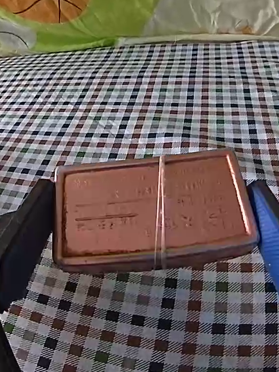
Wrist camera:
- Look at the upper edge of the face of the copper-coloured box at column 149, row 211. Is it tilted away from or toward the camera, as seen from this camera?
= Away from the camera.
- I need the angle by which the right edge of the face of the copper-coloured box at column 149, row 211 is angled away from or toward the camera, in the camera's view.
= Toward the camera by 3 degrees.
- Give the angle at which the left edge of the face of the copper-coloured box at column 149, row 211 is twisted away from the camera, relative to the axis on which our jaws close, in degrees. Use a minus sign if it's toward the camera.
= 3
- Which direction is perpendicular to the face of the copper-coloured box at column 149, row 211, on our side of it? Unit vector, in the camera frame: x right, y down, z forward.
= (-0.08, -0.45, -0.89)
